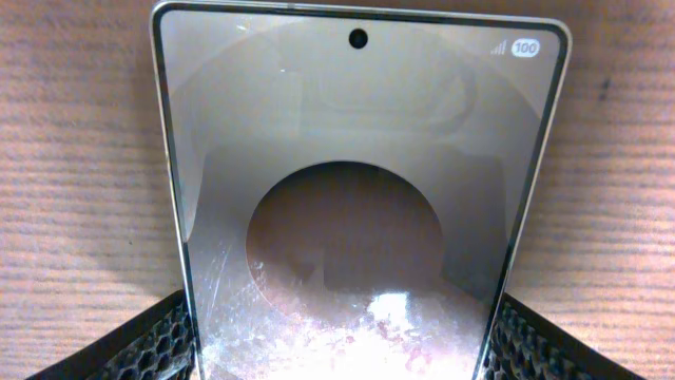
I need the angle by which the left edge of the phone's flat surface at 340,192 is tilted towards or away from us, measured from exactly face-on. towards us by 1 degree
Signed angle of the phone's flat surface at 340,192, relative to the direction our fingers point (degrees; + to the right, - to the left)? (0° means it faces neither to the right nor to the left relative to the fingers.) 1
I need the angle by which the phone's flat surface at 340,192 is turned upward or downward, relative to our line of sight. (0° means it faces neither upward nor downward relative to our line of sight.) downward by 21 degrees
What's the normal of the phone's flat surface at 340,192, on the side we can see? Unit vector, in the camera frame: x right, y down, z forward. [0.01, 0.34, -0.94]
